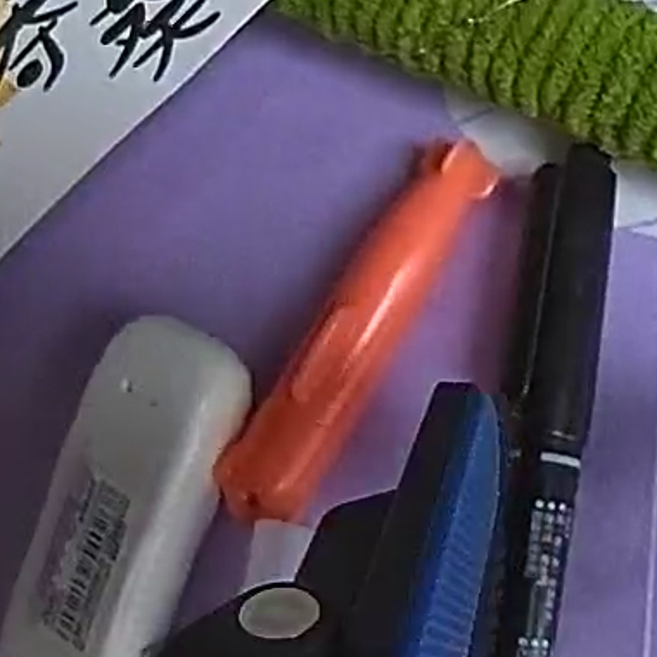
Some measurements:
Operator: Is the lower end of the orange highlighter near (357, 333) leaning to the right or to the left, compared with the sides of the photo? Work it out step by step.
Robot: Ends: lower (243, 525); upper (476, 141)
Result: to the left
